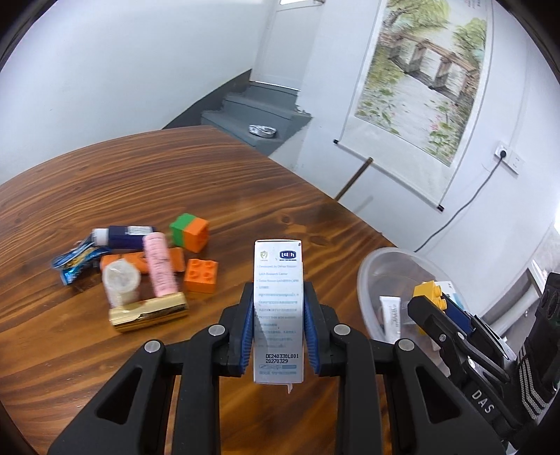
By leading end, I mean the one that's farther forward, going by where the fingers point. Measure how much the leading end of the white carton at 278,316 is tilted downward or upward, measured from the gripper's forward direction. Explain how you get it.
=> Ends: upper 278,239; lower 278,391
Axis, lower to upper (right, down, forward): (0.00, -0.94, 0.33)
Fingers: (-0.03, -0.23, 0.97)
Result: Up by 57 degrees
